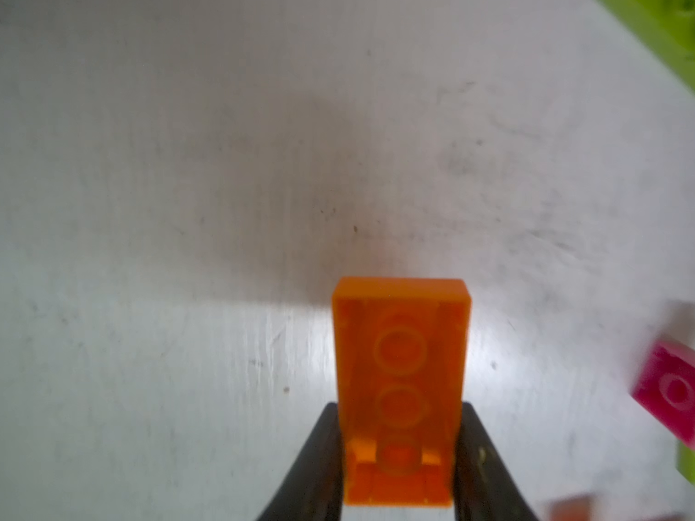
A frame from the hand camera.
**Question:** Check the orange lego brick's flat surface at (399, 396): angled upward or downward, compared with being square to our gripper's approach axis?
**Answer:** Up

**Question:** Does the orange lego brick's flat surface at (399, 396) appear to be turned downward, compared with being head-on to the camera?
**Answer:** Yes

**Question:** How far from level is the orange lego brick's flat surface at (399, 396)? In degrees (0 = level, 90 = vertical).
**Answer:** 8 deg

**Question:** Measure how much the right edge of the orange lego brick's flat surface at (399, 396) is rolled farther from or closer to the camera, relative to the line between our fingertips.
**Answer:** 0 deg

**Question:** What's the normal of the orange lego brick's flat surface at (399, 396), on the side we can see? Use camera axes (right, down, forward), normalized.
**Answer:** x=-0.16, y=0.28, z=-0.95

